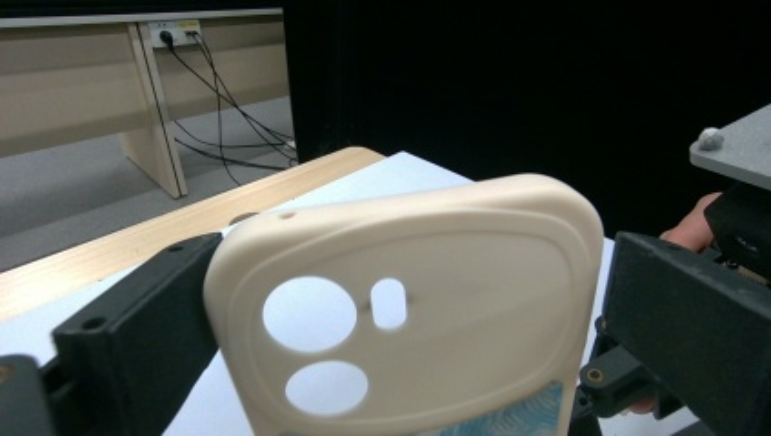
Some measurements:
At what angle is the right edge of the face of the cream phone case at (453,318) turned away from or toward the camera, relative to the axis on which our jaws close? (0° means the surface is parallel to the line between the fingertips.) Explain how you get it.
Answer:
Normal (right, down, forward): x=0.11, y=0.39, z=-0.91
Line between the fingertips: x=1.00, y=0.00, z=0.00
Result: Away by 6 degrees.
